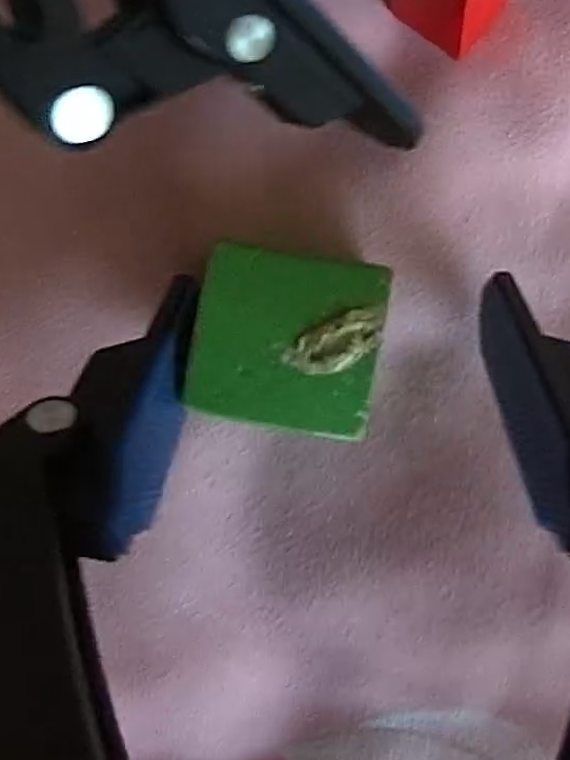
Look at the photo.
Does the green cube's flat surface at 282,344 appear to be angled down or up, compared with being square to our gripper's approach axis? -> up
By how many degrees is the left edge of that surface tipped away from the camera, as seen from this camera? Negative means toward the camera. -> 3
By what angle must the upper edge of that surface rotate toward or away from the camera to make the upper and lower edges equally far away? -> turn it 3 degrees away from the camera
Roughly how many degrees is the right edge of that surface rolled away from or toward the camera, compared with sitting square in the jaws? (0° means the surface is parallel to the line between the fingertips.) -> 2 degrees away from the camera
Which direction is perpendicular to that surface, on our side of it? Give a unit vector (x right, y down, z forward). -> [-0.05, 0.11, -0.99]
